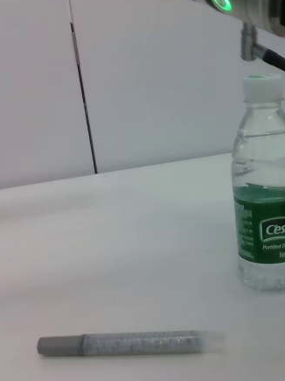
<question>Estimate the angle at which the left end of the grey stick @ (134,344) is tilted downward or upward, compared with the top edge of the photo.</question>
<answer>2° downward</answer>
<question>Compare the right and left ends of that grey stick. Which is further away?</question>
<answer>The left end</answer>
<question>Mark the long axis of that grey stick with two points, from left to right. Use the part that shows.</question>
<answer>(36,348) and (223,341)</answer>
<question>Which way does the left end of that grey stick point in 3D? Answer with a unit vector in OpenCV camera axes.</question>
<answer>x=-0.97, y=0.03, z=0.24</answer>
